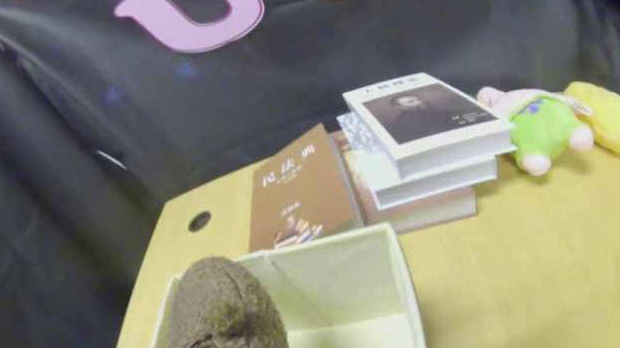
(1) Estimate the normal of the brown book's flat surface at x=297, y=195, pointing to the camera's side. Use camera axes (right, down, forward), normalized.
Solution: (-0.63, -0.61, -0.48)
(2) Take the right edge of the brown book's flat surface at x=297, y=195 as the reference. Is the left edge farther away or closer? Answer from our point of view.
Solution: Farther away
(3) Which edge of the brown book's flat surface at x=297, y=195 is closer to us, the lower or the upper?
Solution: The lower edge
